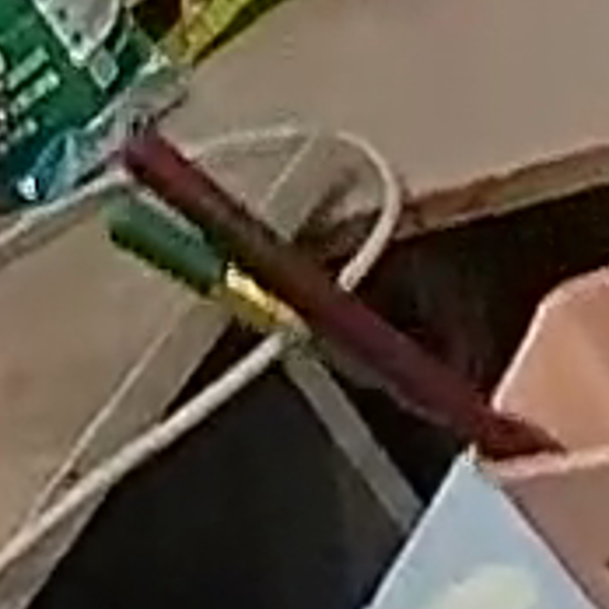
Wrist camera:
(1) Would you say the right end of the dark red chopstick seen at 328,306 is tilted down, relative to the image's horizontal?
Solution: yes
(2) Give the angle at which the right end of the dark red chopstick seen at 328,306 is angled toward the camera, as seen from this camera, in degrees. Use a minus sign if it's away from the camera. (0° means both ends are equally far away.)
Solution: -11
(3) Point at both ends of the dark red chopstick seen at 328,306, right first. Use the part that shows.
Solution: 532,470 and 128,136
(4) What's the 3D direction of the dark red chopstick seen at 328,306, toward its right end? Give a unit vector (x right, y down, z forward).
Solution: x=0.77, y=0.62, z=0.18
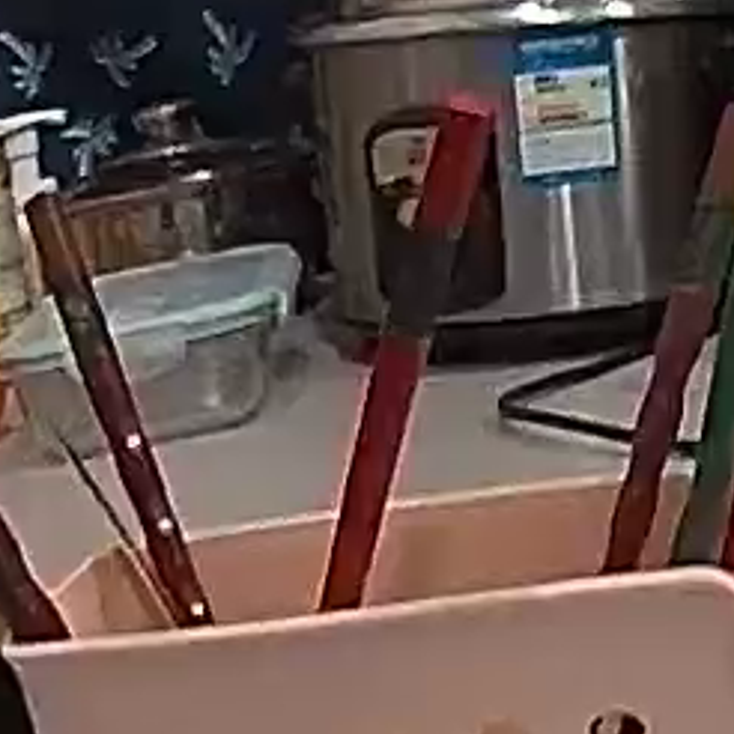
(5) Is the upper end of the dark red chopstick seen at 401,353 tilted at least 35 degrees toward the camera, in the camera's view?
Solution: no
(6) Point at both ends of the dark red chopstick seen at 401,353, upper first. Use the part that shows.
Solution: 472,97 and 338,613
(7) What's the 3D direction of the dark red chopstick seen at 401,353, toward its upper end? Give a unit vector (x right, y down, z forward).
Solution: x=0.20, y=-0.89, z=-0.41
